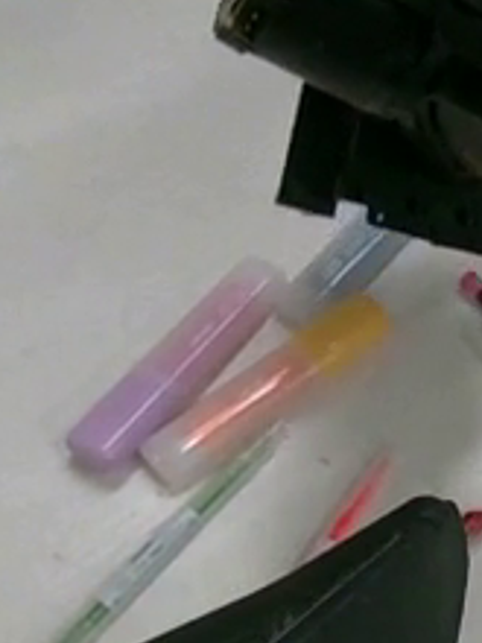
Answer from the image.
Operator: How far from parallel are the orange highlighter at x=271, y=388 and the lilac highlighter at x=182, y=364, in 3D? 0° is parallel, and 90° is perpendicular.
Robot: 19°.
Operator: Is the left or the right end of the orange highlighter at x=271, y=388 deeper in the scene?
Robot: Right.
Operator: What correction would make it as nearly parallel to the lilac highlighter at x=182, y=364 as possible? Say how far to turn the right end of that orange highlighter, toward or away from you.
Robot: Turn it 15° away from me.
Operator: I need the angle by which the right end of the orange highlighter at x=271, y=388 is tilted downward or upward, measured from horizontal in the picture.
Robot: 36° up.
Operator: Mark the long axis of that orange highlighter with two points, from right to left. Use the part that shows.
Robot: x=382, y=308 and x=154, y=474
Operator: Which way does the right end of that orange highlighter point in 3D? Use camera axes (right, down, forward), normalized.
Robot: [0.78, -0.59, 0.20]
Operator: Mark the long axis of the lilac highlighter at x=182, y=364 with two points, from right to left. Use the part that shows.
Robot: x=277, y=269 and x=81, y=465
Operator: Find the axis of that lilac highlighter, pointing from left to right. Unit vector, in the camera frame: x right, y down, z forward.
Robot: [0.60, -0.65, 0.46]
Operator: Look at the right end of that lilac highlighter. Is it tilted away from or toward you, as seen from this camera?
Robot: Away.
